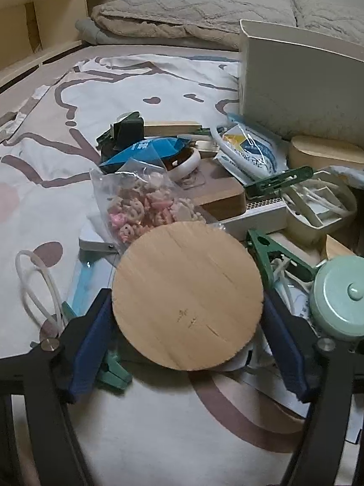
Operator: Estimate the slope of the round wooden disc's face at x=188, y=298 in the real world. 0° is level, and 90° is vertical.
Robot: 19 degrees
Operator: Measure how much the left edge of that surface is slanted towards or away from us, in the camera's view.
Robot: 3 degrees towards
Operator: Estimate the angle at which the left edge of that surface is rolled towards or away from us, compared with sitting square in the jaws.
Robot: 2 degrees towards
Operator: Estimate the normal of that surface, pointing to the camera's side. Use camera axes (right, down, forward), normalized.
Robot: x=0.03, y=-0.34, z=-0.94
